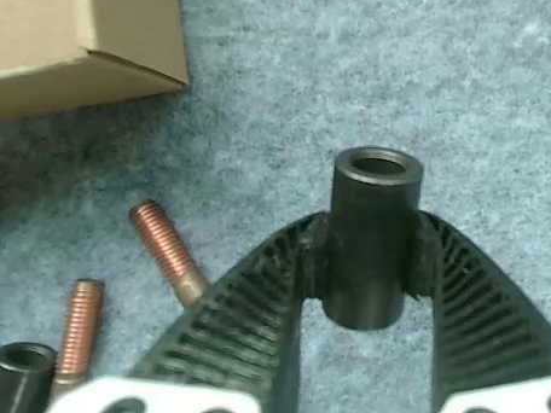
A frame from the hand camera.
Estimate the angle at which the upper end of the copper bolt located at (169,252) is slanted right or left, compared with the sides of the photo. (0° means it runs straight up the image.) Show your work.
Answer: Ends: upper (138,204); lower (199,299)
Result: 33° left
